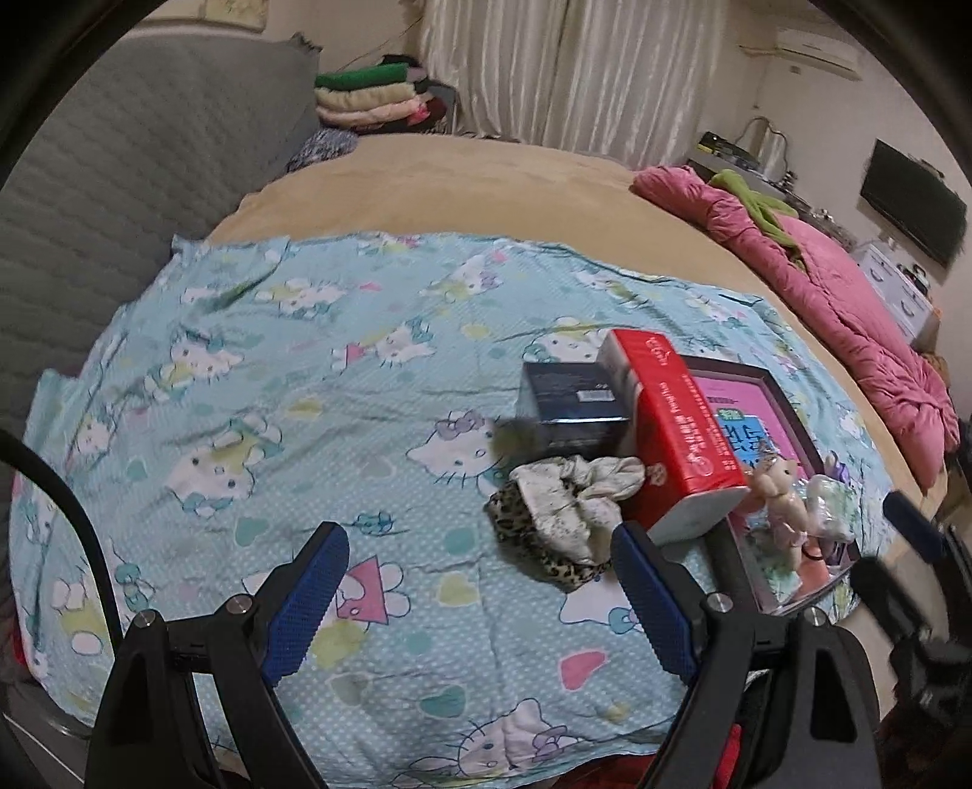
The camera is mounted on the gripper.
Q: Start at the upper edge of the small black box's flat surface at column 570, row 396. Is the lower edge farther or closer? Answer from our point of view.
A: closer
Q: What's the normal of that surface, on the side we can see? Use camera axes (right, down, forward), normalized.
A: x=0.06, y=-0.72, z=-0.69
